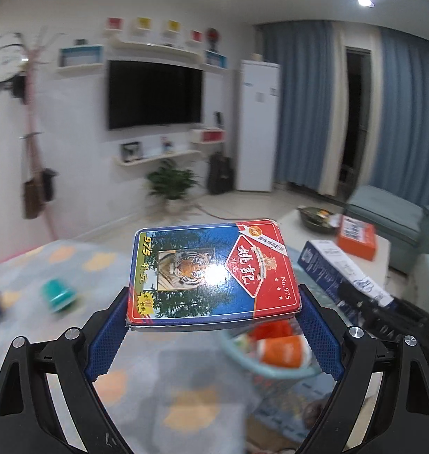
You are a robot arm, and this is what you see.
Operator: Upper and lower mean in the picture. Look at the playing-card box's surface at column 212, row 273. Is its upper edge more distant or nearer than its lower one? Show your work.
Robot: Normal (right, down, forward): [-0.01, -0.63, -0.77]
Result: More distant
